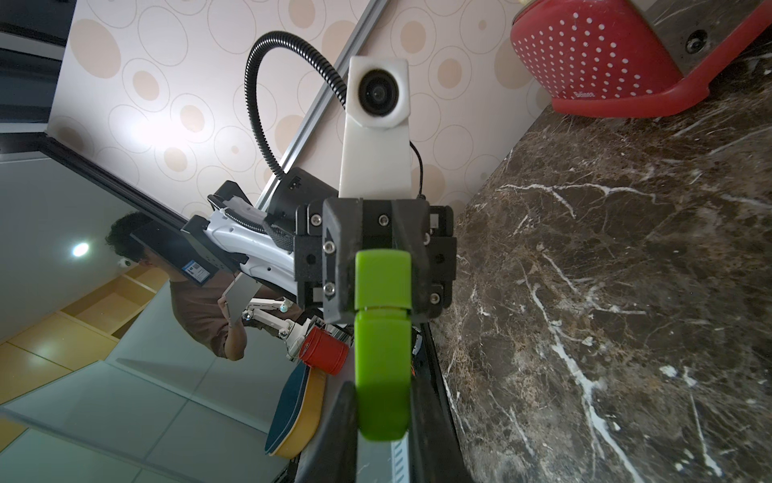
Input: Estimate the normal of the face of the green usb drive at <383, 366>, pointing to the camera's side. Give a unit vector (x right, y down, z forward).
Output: (0.05, 0.06, -1.00)
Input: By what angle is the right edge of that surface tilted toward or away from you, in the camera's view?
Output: 3 degrees away
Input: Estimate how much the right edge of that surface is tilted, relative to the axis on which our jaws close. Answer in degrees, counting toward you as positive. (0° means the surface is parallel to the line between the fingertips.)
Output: -3
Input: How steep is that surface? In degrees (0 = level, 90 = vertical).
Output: 80 degrees
